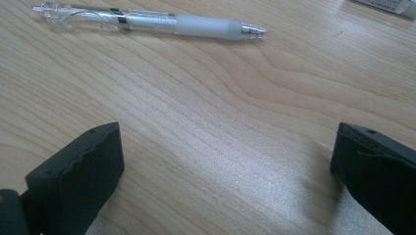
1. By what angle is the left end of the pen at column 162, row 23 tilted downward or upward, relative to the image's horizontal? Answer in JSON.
{"direction": "up", "degrees": 5}
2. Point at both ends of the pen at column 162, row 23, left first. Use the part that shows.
column 33, row 12 and column 266, row 31
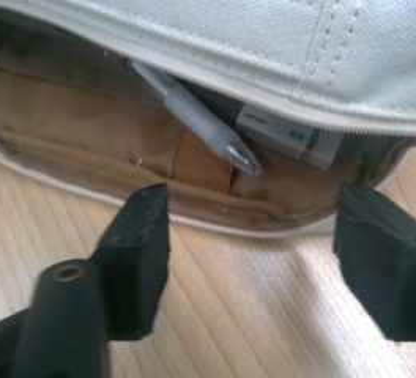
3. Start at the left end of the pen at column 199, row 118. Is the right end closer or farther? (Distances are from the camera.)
closer
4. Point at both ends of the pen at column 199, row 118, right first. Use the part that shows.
column 260, row 174 and column 133, row 58
